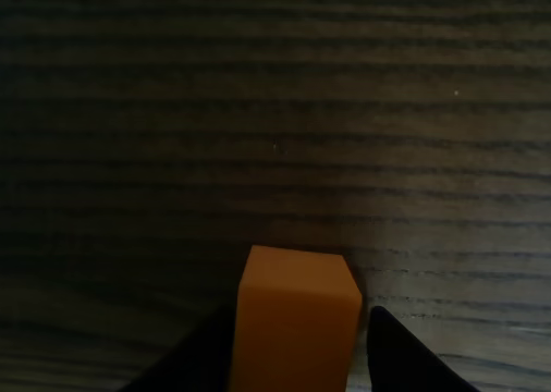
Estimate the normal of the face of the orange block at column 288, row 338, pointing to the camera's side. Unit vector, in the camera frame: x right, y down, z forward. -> [-0.02, 0.12, -0.99]
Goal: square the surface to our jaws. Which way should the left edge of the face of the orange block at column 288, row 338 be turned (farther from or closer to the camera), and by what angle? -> turn it 6 degrees farther from the camera
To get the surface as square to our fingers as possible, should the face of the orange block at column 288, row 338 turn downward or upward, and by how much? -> turn it 20 degrees down
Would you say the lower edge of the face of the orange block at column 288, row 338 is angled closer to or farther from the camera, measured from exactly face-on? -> farther
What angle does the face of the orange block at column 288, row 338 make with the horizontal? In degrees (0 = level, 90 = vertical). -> 1 degree
